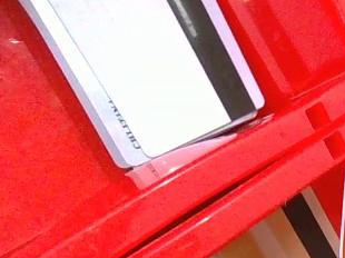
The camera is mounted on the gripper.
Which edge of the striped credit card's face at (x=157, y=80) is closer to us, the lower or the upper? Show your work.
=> Normal (right, down, forward): [0.25, -0.21, -0.95]
Result: the lower edge
